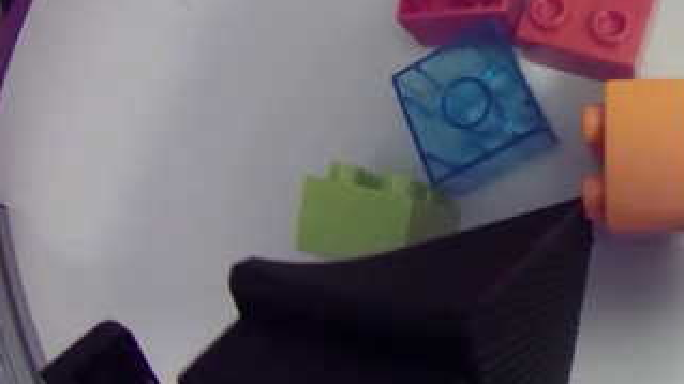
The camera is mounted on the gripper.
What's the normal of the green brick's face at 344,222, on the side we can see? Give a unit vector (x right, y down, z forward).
x=-0.55, y=-0.09, z=-0.83
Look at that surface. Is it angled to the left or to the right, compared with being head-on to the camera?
to the left
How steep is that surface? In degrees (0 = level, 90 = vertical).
1°
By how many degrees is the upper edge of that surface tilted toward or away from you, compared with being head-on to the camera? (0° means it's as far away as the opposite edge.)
2° away from me
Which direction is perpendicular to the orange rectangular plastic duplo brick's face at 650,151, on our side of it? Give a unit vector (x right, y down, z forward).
x=-0.55, y=-0.06, z=-0.84
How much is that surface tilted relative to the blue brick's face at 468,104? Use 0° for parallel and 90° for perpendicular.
4°
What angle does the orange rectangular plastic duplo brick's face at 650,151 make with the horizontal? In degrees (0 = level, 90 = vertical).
2°
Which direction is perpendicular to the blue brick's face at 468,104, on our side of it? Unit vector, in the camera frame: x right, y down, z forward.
x=-0.49, y=-0.06, z=-0.87
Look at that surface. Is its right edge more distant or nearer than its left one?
nearer
